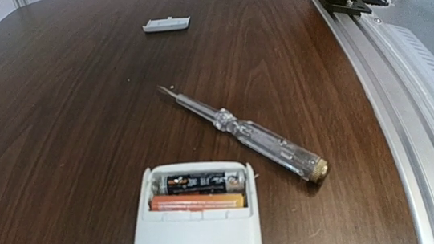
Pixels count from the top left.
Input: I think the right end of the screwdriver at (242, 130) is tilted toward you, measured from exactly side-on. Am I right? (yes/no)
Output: Yes
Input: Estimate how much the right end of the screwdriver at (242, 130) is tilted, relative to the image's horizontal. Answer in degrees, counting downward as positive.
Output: 28
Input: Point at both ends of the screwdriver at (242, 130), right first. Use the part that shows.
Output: (325, 176) and (158, 88)
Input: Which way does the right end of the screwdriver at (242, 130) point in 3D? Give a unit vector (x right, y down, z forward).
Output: x=0.75, y=0.39, z=-0.53
